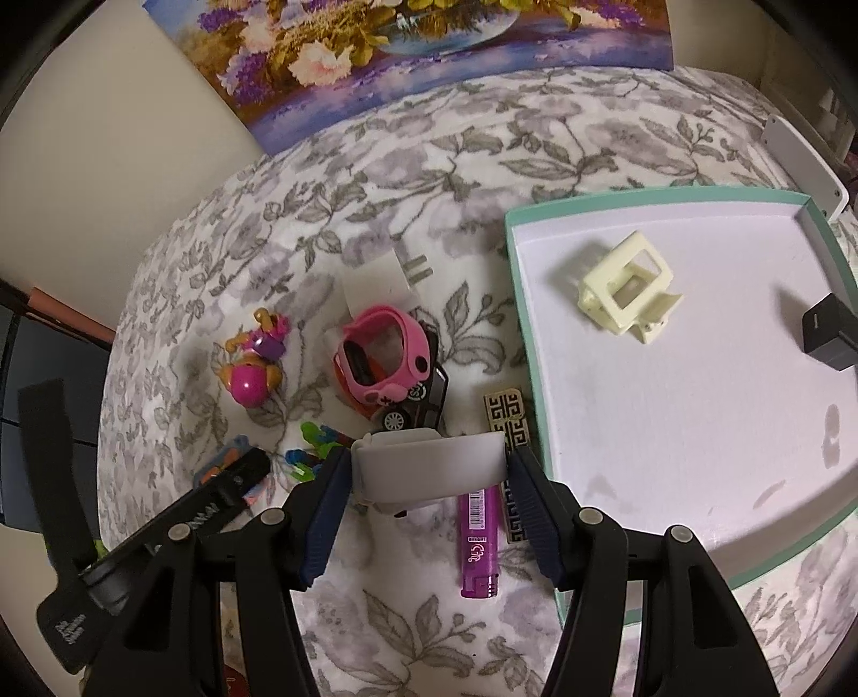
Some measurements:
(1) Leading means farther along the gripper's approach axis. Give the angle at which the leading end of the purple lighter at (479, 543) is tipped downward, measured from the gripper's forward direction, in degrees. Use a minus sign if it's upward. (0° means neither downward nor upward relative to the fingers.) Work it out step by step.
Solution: Ends: upper (478, 486); lower (480, 599)
Axis, lower to upper (right, down, forward): x=-0.03, y=-0.93, z=0.36
Fingers: x=-0.01, y=-0.20, z=0.98
Result: -58
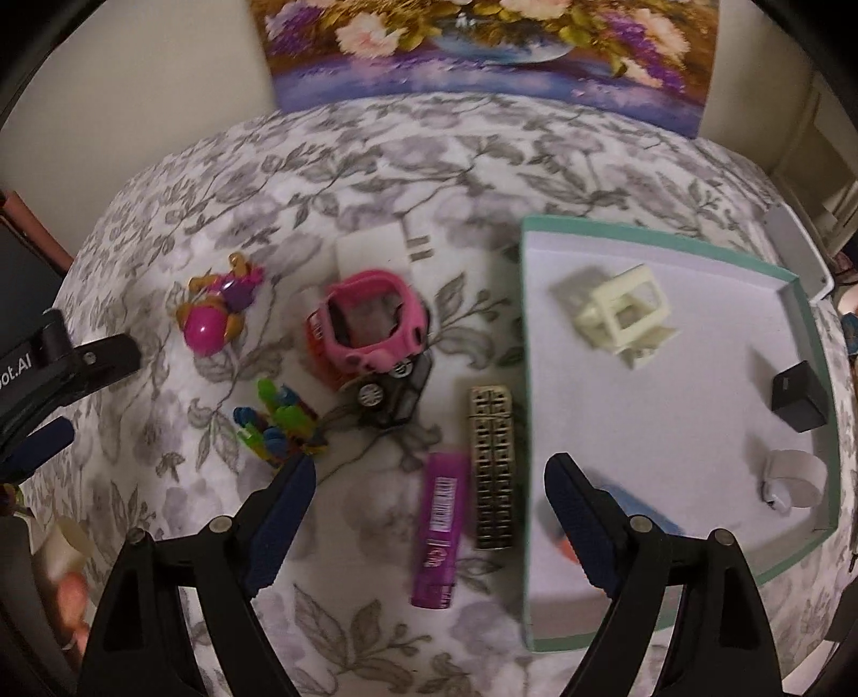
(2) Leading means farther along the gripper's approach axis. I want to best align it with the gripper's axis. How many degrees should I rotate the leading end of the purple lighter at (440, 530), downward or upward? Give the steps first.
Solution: Ends: upper (450, 451); lower (429, 608)
Axis, lower to upper (right, down, forward): x=0.13, y=-0.91, z=0.39
Fingers: x=-0.01, y=-0.20, z=0.98
Result: Turn it 56 deg downward.
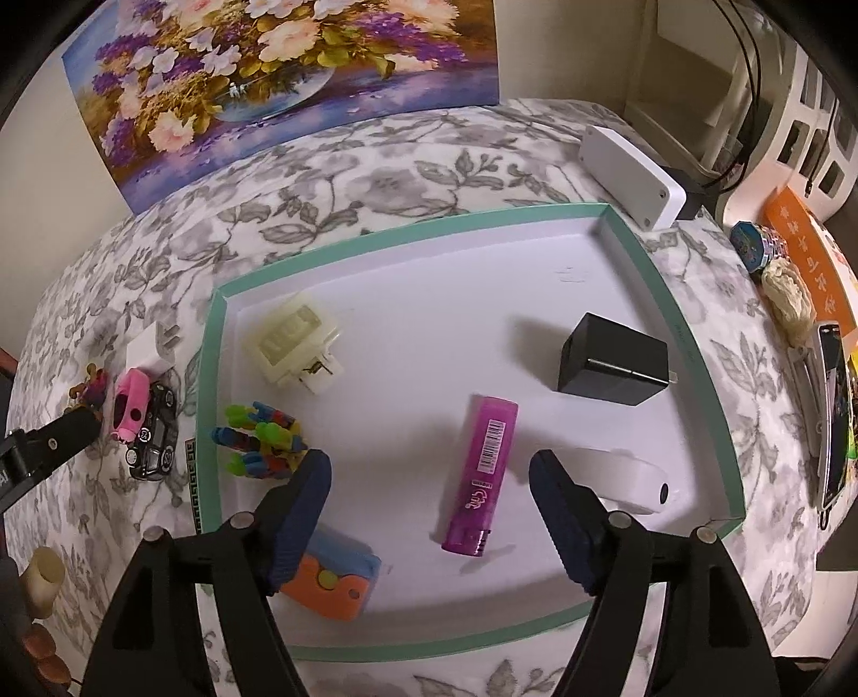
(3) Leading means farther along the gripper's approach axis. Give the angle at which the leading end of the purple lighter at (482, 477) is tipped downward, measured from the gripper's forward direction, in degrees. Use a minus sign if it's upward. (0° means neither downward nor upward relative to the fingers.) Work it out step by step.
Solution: Ends: upper (501, 399); lower (459, 554)
Axis, lower to upper (right, down, forward): x=0.28, y=-0.88, z=0.38
Fingers: x=-0.01, y=-0.20, z=0.98
Result: -55
